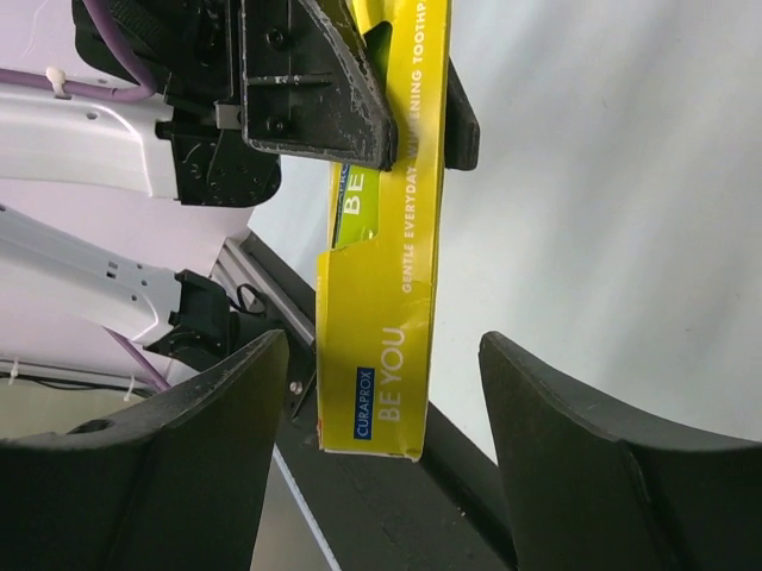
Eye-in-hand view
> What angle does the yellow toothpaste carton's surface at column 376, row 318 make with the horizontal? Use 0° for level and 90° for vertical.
44°
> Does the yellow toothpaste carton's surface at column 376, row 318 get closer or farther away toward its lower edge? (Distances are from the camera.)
farther away
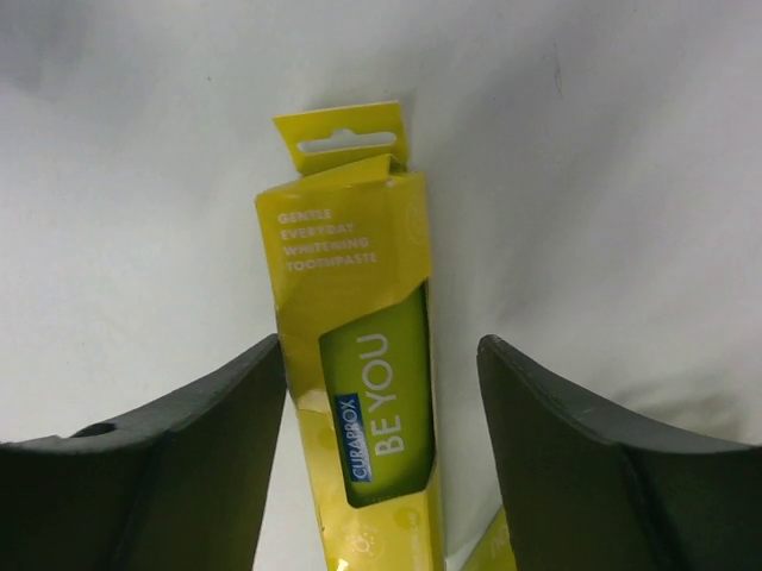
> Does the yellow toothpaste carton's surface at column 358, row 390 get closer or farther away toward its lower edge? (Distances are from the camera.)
farther away
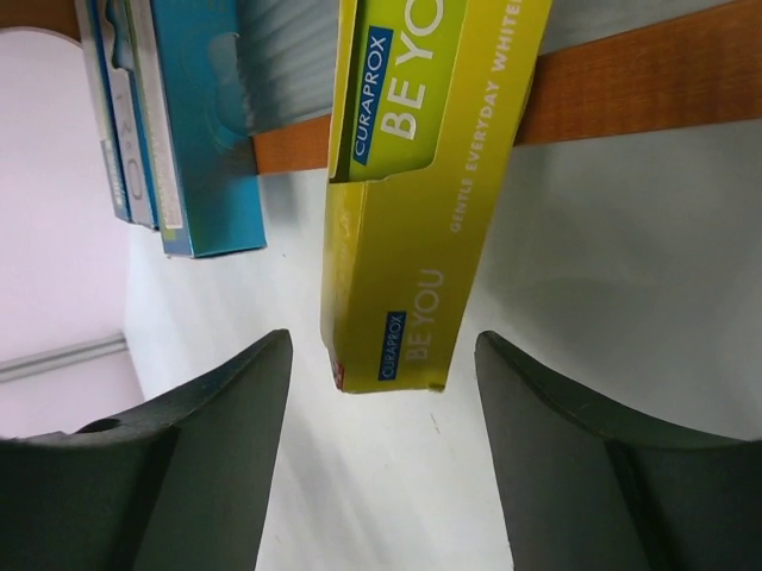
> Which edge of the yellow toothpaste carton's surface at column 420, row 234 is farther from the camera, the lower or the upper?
the lower edge
